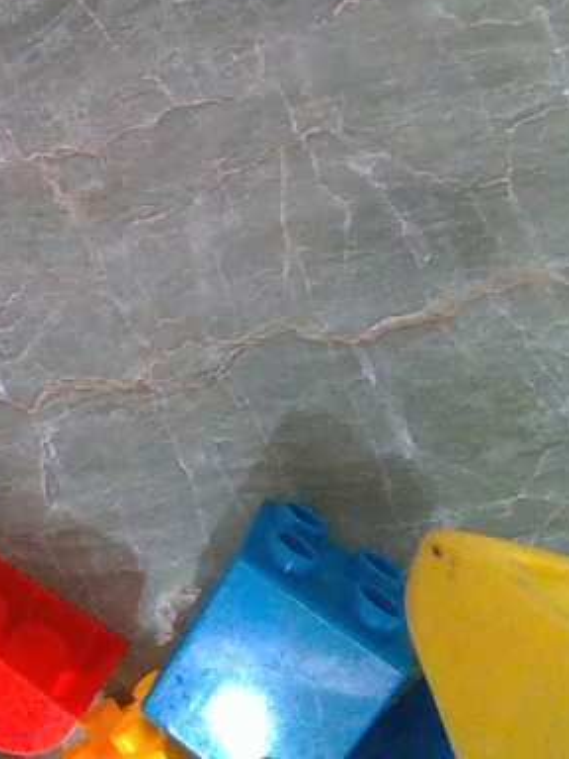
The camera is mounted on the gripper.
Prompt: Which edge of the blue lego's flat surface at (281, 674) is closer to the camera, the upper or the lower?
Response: the upper edge

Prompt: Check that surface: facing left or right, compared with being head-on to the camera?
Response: left

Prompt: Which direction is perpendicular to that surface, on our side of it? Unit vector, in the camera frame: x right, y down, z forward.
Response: (-0.11, 0.20, -0.97)

